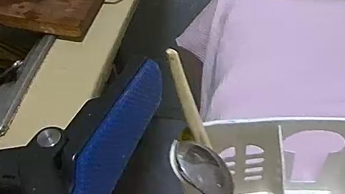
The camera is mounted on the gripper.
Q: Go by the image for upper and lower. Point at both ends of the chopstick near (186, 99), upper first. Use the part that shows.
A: (170, 48) and (204, 149)
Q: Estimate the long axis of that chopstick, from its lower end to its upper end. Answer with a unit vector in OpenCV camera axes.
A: (-0.23, -0.72, -0.65)
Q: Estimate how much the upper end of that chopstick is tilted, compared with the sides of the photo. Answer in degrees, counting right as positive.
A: -18
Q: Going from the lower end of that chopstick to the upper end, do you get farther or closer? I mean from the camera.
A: closer
